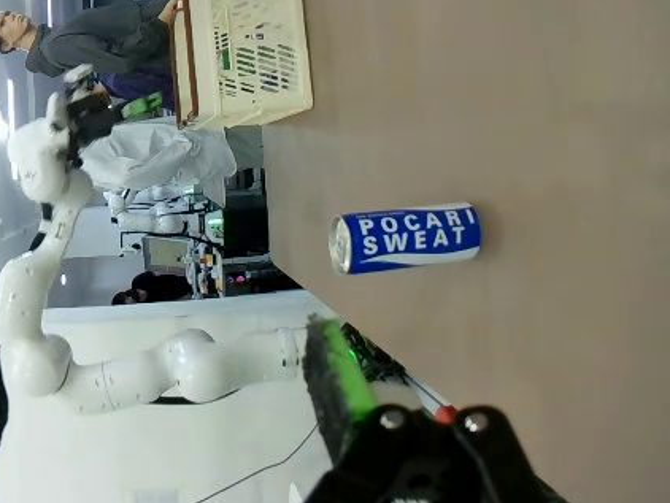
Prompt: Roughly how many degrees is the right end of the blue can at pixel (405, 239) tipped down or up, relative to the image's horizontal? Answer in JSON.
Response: {"direction": "up", "degrees": 8}

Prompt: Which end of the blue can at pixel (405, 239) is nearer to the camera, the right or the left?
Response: Left.

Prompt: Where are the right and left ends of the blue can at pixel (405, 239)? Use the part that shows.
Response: (481, 228) and (329, 249)

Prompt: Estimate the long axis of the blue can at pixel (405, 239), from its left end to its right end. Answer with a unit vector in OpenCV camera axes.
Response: [0.97, -0.11, 0.22]

